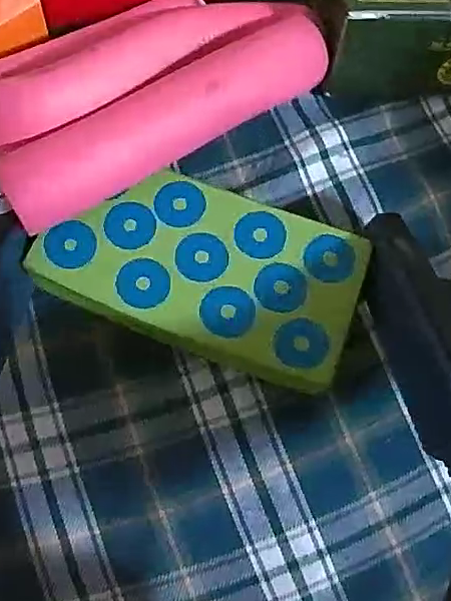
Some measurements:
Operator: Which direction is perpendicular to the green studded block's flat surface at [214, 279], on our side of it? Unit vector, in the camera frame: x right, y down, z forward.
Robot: x=0.05, y=-0.24, z=-0.97
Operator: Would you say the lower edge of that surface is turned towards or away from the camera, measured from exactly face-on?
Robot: towards the camera
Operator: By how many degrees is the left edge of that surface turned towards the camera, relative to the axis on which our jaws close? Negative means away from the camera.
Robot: 0
